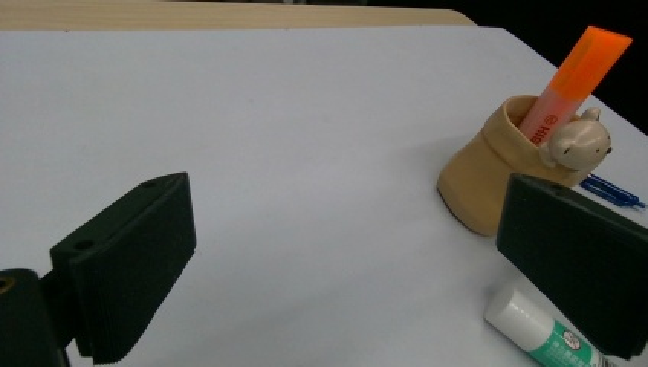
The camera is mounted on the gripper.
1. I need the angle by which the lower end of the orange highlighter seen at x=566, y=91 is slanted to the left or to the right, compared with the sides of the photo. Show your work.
Ends: lower x=527, y=140; upper x=613, y=32
Result: Left by 38°.
